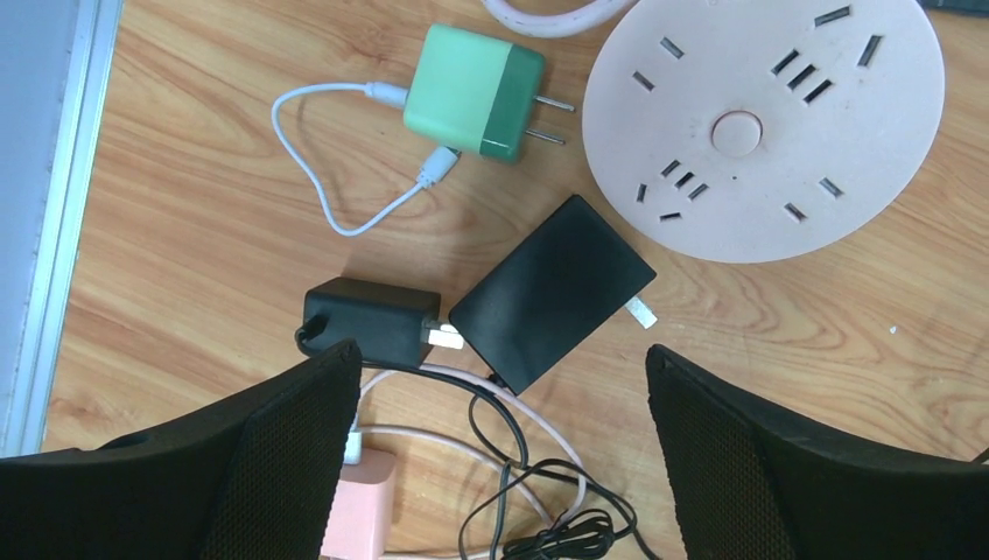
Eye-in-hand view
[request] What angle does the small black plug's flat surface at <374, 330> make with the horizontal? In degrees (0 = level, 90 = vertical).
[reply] 4 degrees
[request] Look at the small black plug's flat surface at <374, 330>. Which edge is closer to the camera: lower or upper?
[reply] the upper edge
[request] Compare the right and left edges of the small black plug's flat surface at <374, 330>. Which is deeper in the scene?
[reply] the left edge
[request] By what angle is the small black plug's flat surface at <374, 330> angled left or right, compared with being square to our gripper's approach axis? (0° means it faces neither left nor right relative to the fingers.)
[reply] 5 degrees left
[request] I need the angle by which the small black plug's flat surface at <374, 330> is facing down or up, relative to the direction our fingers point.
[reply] 42 degrees up
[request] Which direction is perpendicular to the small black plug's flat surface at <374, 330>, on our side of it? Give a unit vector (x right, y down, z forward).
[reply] x=-0.09, y=0.13, z=-0.99
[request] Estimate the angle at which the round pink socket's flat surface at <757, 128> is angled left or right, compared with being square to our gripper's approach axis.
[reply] 23 degrees left
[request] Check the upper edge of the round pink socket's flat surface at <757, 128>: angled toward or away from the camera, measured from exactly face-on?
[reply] toward the camera
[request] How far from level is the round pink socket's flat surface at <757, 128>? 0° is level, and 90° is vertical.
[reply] 33 degrees
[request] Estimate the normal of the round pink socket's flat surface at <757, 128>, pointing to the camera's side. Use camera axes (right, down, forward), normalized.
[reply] x=-0.41, y=0.59, z=-0.70
